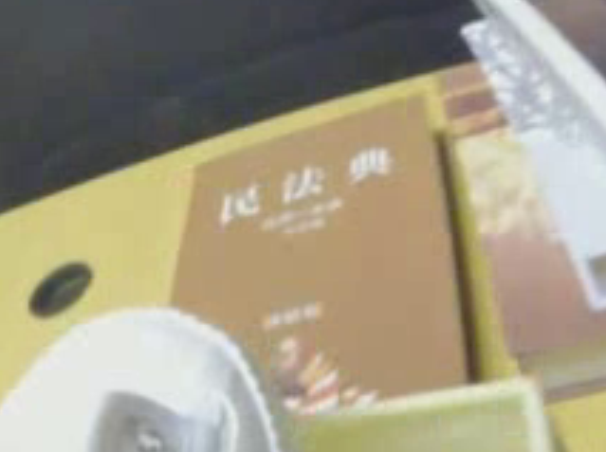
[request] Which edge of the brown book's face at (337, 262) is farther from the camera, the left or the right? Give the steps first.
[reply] Normal (right, down, forward): x=-0.41, y=-0.70, z=-0.58
Result: left
